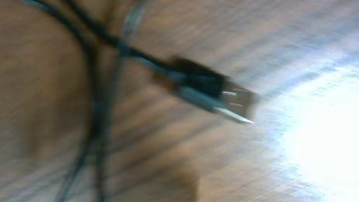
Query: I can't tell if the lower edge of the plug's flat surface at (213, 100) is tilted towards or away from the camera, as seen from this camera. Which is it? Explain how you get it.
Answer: Normal (right, down, forward): (0.18, 0.22, -0.96)
Result: Away
